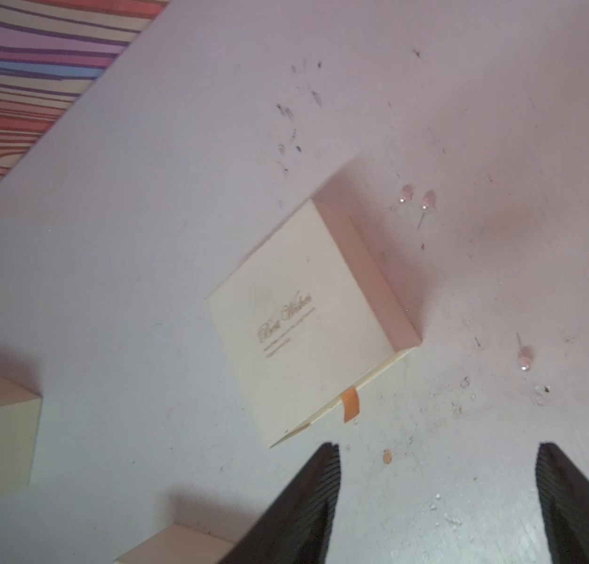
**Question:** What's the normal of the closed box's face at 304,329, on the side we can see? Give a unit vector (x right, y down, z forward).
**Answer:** x=-0.68, y=-0.07, z=-0.73

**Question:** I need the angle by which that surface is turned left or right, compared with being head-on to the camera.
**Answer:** left by 41°

